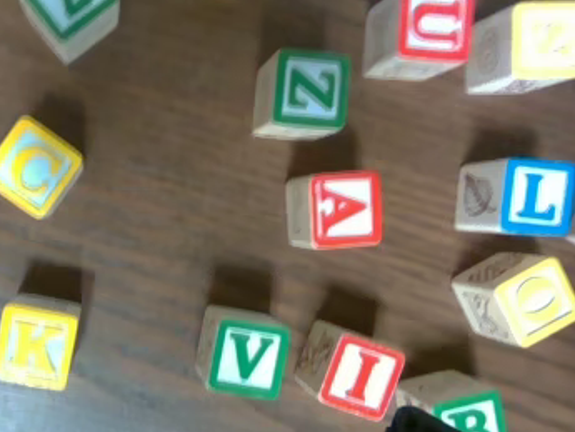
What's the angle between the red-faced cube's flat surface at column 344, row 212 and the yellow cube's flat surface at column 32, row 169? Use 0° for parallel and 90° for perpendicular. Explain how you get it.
Normal (right, down, forward): (0.31, 0.02, -0.95)
Other normal: (0.32, 0.03, -0.95)
Result: 1°
